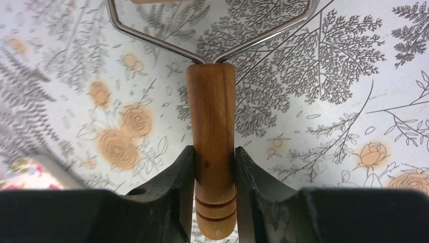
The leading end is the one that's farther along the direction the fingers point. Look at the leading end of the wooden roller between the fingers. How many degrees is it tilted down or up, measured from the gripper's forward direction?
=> 54° up
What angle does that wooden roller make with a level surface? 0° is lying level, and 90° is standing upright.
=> 10°
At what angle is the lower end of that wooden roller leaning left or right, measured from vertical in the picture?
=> 2° right
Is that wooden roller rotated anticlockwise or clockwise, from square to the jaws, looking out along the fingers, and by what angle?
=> 1° anticlockwise
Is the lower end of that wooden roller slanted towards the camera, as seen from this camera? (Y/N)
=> N
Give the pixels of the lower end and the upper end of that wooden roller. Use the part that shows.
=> (x=215, y=239) and (x=211, y=64)
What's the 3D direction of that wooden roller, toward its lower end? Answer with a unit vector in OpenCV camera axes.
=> (0.03, 0.97, 0.24)
